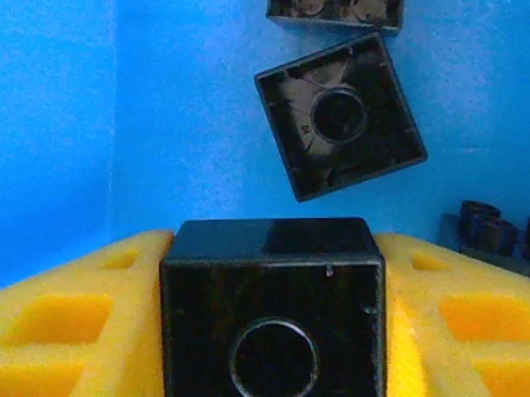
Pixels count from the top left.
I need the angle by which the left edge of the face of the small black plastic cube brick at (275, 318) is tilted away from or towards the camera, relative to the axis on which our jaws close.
Away from the camera by 2 degrees

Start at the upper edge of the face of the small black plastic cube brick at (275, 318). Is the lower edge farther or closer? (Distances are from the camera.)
Farther

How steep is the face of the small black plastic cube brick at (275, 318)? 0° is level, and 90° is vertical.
12 degrees

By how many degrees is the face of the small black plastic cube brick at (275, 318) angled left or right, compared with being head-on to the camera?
Left by 2 degrees

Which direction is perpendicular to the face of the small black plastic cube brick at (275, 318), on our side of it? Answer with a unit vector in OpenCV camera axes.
x=-0.04, y=0.34, z=-0.94

